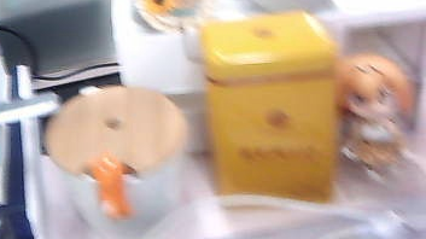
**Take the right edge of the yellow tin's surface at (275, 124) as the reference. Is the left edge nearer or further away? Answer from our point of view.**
Nearer.

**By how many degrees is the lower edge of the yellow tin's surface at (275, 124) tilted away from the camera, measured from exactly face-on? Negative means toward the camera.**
38

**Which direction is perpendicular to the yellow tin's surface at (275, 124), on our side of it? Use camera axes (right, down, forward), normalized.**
(0.11, 0.60, -0.79)

